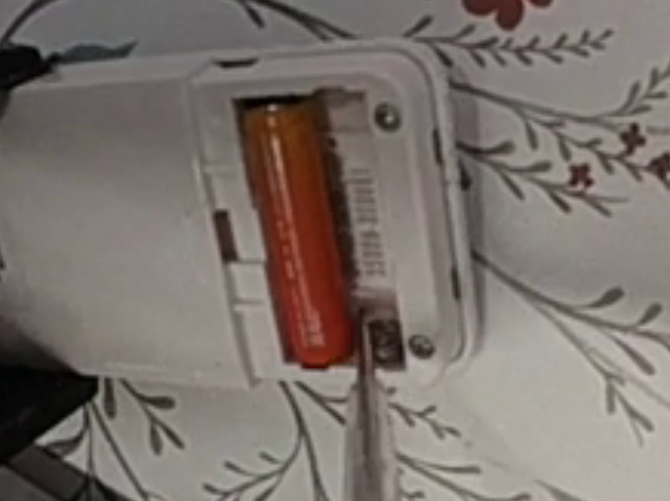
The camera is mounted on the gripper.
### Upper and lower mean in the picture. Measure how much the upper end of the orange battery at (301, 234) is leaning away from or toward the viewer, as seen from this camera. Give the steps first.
Ends: upper (277, 100); lower (325, 367)
Axis, lower to upper (right, down, forward): [-0.15, -0.92, -0.35]
Result: toward by 20°

